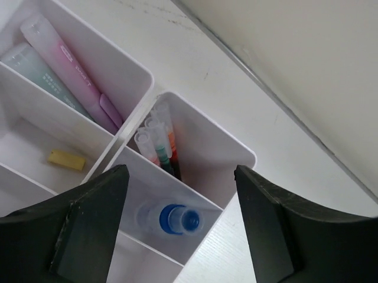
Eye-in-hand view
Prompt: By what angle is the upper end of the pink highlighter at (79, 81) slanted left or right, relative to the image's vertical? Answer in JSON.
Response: {"direction": "left", "degrees": 39}

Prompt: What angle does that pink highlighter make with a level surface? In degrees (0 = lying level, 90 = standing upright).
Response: 44 degrees

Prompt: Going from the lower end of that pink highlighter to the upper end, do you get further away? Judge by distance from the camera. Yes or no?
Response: no

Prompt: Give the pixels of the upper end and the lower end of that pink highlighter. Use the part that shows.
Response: (27, 18) and (119, 130)

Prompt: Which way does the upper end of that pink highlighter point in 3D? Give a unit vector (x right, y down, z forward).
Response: [-0.28, -0.59, -0.76]

